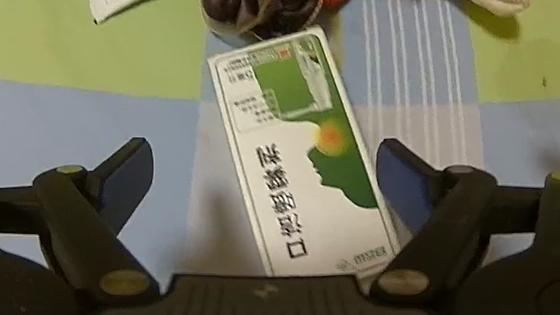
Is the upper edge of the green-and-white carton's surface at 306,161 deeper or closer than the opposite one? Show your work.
Normal (right, down, forward): [-0.02, -0.21, -0.98]
Result: Deeper
